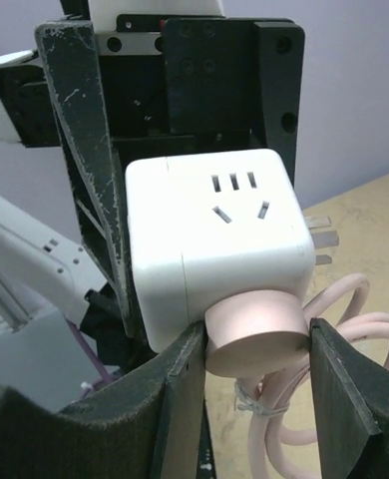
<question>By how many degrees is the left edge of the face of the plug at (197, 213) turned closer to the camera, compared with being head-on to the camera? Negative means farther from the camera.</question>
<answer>-2</answer>
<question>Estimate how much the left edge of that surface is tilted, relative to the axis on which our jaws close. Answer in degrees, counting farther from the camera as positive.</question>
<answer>-5</answer>
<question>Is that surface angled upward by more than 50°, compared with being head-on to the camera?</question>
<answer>No</answer>
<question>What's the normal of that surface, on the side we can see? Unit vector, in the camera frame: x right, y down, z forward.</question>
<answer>[-0.03, -0.60, -0.80]</answer>
